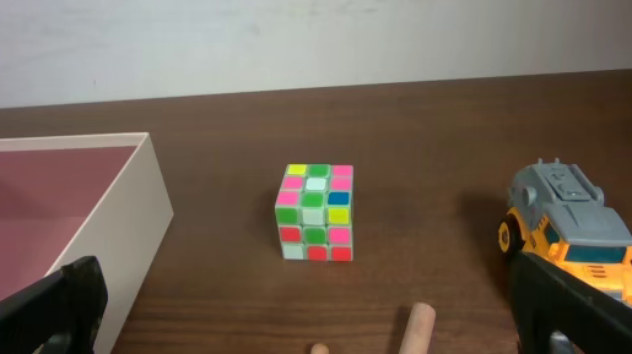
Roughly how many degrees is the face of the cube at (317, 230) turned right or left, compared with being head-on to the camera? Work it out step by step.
Normal (right, down, forward): [-0.10, 0.62, -0.78]
Result: 8 degrees left.
